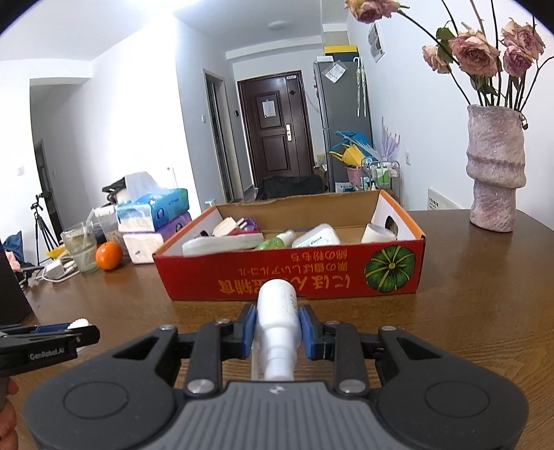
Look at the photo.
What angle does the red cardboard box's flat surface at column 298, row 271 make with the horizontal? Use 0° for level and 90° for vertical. 88 degrees
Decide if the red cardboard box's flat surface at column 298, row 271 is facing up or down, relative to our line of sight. down
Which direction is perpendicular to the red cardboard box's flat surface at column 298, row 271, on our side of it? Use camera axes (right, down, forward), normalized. [-0.15, 0.40, -0.90]
